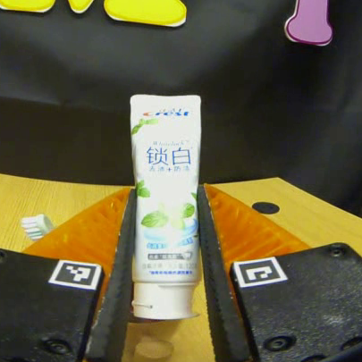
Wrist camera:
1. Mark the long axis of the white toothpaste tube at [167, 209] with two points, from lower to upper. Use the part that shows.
[166, 319] and [168, 95]
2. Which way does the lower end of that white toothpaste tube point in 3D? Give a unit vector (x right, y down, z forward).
x=0.01, y=1.00, z=-0.04
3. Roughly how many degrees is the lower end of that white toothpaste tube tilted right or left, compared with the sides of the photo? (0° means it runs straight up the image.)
0 degrees
